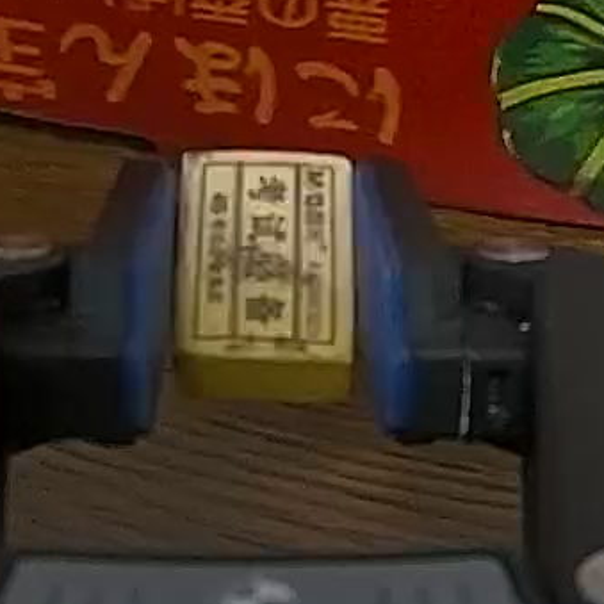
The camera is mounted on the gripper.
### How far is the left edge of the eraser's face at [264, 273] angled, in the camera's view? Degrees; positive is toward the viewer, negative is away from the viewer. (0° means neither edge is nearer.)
-2

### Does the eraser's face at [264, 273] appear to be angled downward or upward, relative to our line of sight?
Up

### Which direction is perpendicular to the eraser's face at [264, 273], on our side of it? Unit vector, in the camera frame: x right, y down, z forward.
x=0.00, y=-0.51, z=-0.86

